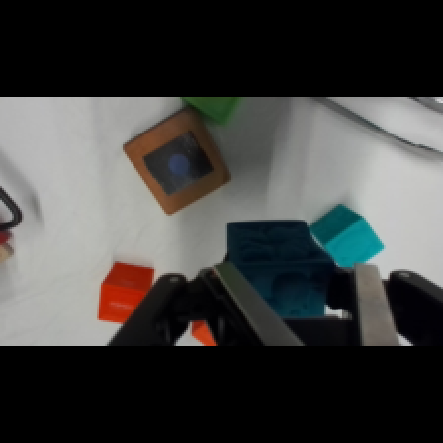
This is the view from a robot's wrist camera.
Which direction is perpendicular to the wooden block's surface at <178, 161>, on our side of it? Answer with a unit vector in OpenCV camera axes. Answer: (0.04, 0.35, -0.94)
